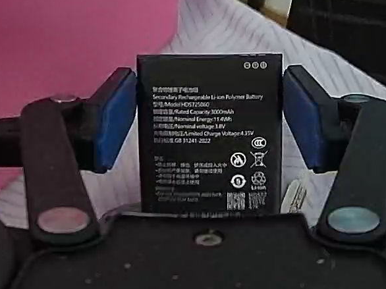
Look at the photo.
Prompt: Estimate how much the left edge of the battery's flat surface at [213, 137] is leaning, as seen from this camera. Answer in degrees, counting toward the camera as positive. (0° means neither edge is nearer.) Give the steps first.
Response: Normal (right, down, forward): [-0.06, 0.04, -1.00]
Result: -1

